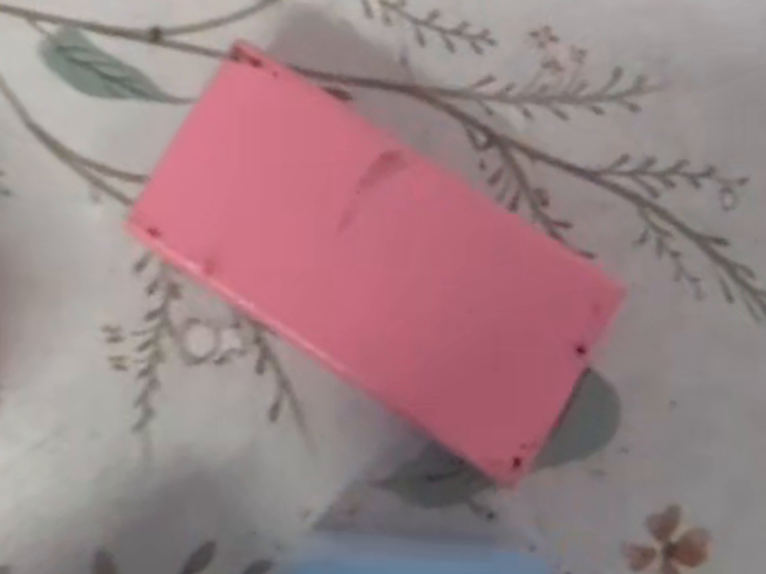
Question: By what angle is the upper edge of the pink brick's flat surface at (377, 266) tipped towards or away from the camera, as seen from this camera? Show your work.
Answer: Normal (right, down, forward): (-0.01, -0.10, -0.99)
Result: away from the camera by 7 degrees

